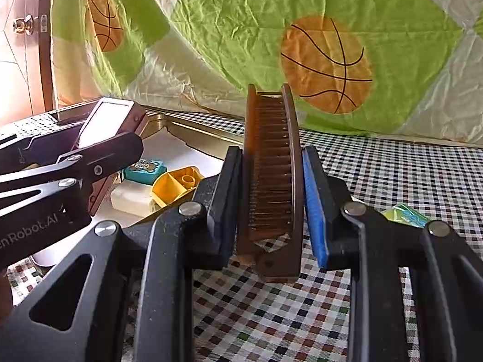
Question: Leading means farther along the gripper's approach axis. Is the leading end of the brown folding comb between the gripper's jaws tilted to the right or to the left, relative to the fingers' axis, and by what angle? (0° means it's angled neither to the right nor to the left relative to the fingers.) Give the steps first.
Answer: Ends: upper x=271, y=84; lower x=273, y=282
Axis, lower to upper (right, down, forward): (0.05, -0.90, 0.44)
Fingers: (0.09, -0.57, 0.82)
Result: 0 degrees.

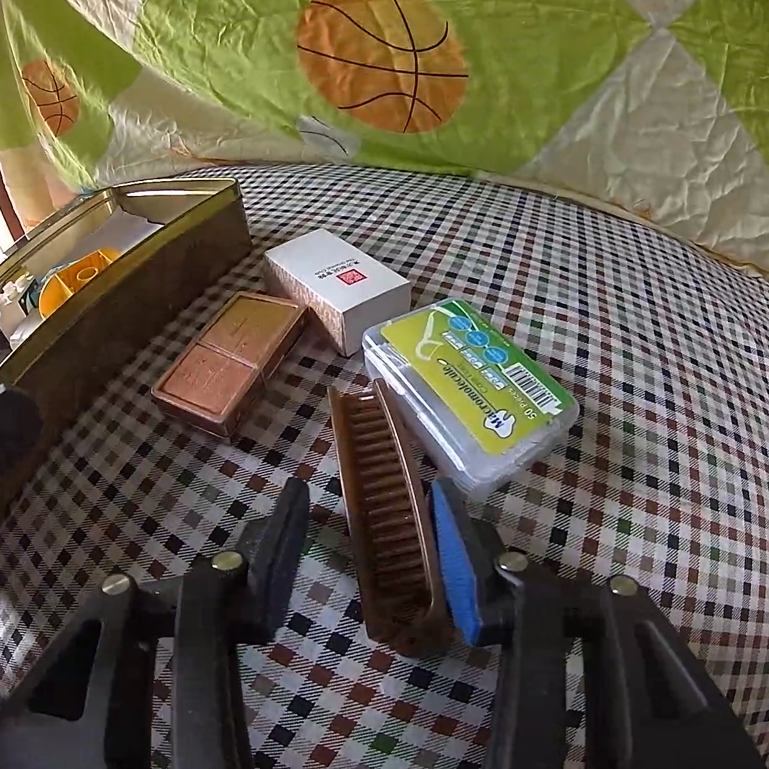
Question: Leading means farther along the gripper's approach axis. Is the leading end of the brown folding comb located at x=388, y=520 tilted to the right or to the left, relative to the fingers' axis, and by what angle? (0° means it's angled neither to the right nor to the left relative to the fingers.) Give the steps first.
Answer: Ends: upper x=359, y=382; lower x=416, y=656
Axis, lower to upper (right, down, forward): (-0.19, -0.74, 0.64)
Fingers: (-0.05, -0.24, 0.97)
Result: 11 degrees to the left.

